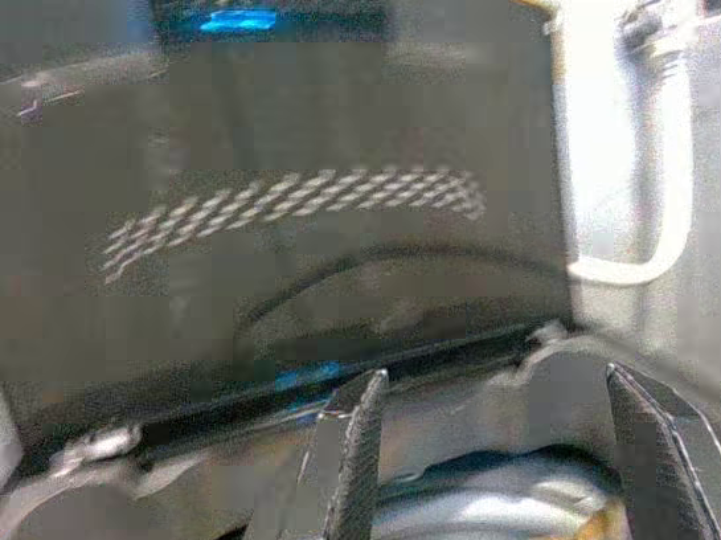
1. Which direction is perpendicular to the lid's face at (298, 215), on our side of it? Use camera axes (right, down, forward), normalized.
[0.22, 0.21, -0.95]
